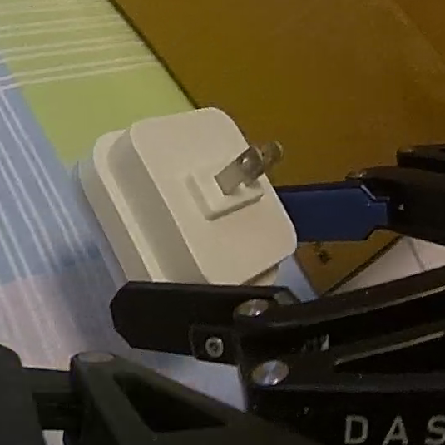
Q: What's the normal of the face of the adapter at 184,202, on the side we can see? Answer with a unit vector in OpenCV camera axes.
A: [0.67, -0.44, -0.60]
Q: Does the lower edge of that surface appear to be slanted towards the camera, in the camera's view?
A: Yes.
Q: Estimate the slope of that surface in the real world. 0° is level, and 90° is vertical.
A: 9 degrees.
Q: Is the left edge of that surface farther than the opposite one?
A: No.
